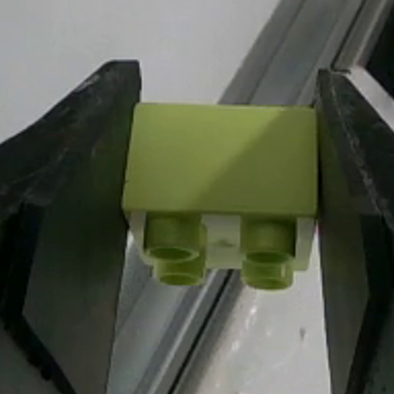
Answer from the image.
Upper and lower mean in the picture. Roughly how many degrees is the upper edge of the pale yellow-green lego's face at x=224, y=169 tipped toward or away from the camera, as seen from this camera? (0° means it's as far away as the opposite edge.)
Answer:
16 degrees away from the camera
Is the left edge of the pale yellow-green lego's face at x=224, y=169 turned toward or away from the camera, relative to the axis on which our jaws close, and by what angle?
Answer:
0 degrees
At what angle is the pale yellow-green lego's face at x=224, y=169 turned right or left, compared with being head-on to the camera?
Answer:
2 degrees left
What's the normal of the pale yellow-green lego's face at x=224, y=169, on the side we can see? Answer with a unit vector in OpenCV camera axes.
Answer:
(-0.06, -0.24, -0.97)
